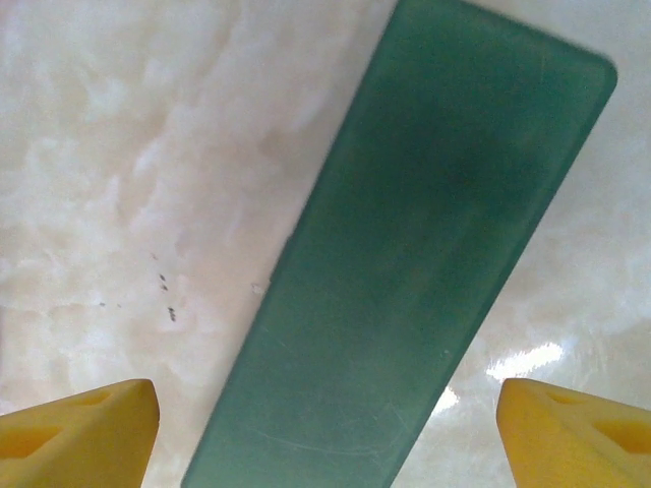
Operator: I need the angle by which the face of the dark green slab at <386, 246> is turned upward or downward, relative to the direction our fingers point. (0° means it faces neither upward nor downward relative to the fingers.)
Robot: up by 19°
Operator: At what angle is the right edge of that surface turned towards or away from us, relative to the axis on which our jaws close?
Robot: towards by 10°
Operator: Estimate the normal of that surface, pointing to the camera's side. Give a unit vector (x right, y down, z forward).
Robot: [-0.17, 0.11, -0.98]
